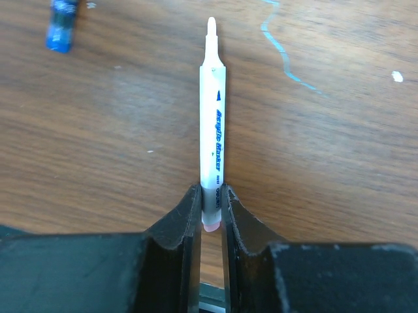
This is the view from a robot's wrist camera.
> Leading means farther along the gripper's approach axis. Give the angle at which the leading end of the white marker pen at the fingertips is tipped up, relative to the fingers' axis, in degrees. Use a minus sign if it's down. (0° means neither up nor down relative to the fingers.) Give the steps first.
Ends: upper (212, 17); lower (212, 231)
Axis, lower to upper (right, down, forward): x=0.00, y=-0.96, z=-0.28
Fingers: x=0.01, y=-0.76, z=0.65
Result: 57
